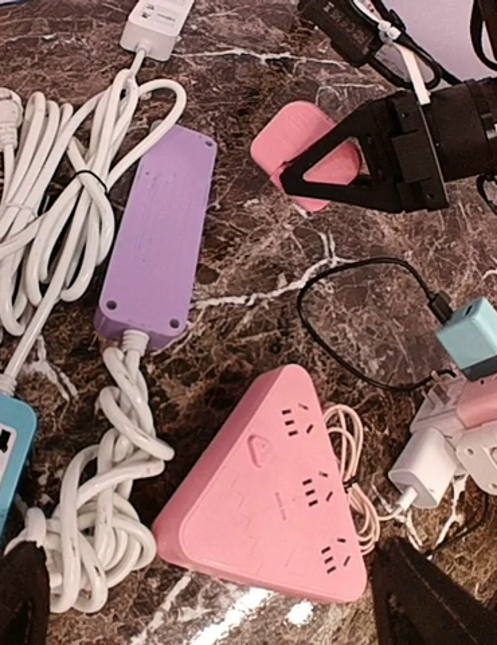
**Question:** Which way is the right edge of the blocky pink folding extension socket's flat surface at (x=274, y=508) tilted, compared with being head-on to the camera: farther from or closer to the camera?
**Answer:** Farther.

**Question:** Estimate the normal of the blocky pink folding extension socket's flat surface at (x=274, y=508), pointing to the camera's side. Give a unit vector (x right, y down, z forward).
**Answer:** [0.59, -0.38, -0.71]

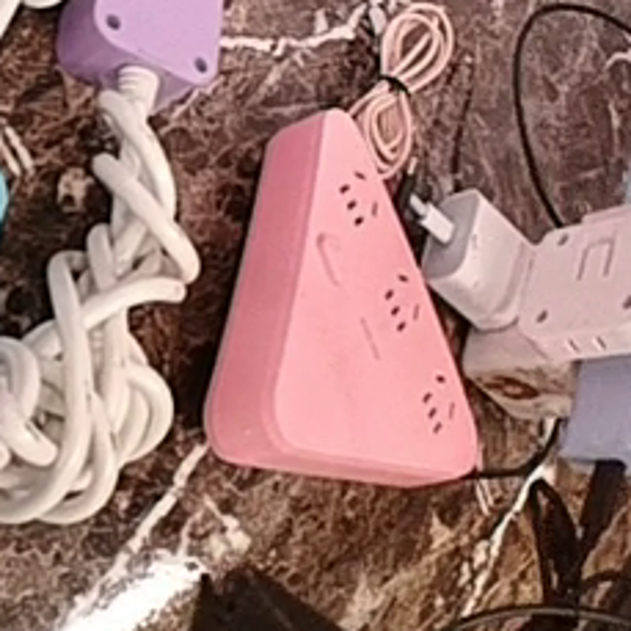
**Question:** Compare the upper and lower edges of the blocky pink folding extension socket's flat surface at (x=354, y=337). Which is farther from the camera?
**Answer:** Upper.

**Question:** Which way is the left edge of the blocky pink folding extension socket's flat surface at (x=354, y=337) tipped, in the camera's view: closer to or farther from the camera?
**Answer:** Closer.

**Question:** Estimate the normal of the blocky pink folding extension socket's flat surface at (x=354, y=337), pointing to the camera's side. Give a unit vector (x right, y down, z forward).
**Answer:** [0.79, -0.20, -0.58]

